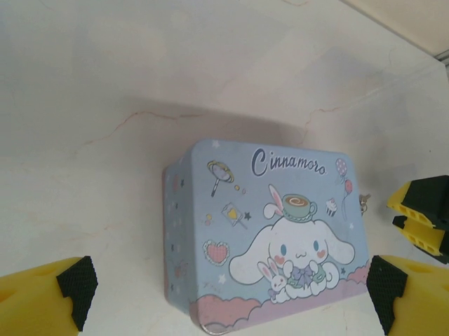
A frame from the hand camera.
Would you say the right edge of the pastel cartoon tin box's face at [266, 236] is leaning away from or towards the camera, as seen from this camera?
Away

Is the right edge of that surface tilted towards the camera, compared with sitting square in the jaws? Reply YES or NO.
NO

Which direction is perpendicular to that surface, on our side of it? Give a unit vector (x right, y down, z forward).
(0.49, -0.21, -0.85)

